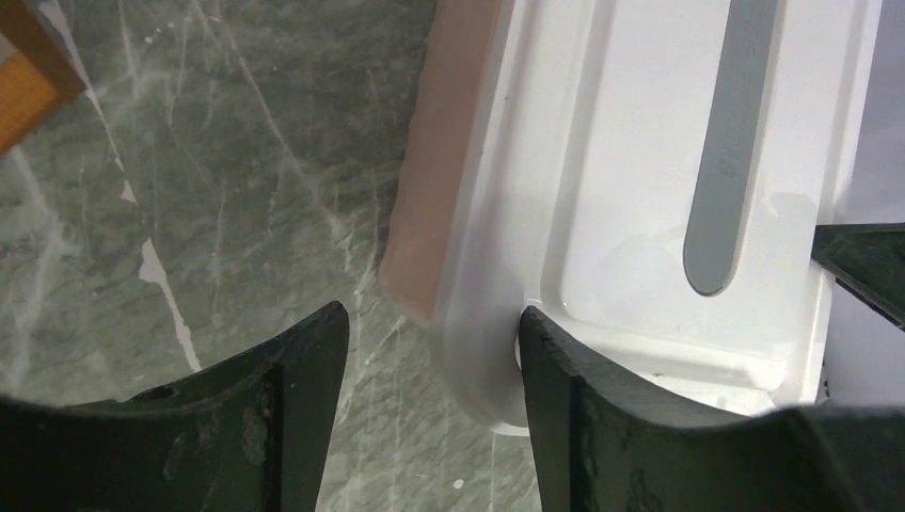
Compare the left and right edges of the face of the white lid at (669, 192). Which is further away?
Right.
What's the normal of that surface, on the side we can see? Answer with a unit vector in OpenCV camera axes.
x=0.41, y=0.04, z=-0.91
